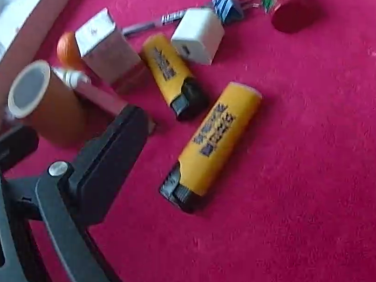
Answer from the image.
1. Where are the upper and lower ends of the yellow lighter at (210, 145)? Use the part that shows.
(246, 85) and (174, 205)
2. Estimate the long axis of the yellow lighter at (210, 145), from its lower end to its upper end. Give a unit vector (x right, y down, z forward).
x=0.53, y=-0.84, z=0.12
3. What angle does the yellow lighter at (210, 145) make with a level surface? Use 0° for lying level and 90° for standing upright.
0 degrees
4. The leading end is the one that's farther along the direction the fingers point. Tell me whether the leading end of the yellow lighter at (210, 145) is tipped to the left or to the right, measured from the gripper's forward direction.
Right
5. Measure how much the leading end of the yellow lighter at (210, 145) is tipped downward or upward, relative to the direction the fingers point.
35 degrees up
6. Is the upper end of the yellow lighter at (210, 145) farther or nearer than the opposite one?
Farther
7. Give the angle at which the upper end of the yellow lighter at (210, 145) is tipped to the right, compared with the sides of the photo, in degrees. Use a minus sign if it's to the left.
31
